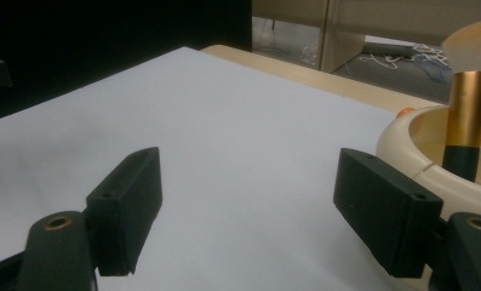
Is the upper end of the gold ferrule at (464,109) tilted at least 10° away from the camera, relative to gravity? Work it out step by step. Ends: upper (467,71); lower (461,146)
Axis, lower to upper (right, down, forward): (0.03, -1.00, -0.04)
Up: (-0.06, -0.76, -0.64)
Result: Yes
